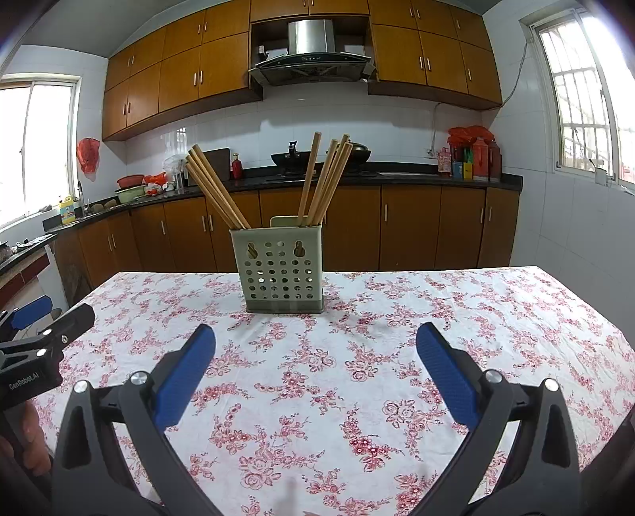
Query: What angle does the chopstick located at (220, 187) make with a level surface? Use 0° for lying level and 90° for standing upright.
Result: 62 degrees
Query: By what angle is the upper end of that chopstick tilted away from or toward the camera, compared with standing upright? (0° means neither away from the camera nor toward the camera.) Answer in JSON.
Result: {"direction": "toward", "degrees": 7}
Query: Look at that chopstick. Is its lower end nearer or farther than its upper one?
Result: Farther
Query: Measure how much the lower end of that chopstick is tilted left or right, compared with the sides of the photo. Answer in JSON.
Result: {"direction": "right", "degrees": 33}
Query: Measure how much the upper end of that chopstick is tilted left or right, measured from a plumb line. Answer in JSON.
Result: {"direction": "left", "degrees": 27}
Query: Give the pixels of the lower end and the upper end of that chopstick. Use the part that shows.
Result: (249, 229) and (193, 145)
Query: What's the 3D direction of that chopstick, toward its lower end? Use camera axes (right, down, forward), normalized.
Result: (0.40, 0.71, 0.58)
